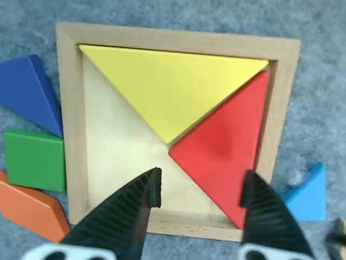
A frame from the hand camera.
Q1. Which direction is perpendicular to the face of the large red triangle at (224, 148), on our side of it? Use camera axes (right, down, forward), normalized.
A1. (-0.08, 0.31, -0.95)

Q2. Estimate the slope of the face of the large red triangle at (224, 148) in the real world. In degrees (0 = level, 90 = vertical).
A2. 0°

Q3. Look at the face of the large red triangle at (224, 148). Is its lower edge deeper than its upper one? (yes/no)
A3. Yes

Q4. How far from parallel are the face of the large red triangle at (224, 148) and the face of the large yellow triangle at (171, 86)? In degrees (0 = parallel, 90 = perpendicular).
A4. 1°

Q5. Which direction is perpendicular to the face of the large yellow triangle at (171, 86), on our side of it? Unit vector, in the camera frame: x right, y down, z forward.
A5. (-0.08, 0.30, -0.95)

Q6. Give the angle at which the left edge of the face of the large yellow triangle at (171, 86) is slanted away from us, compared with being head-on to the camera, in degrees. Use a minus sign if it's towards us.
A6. 5

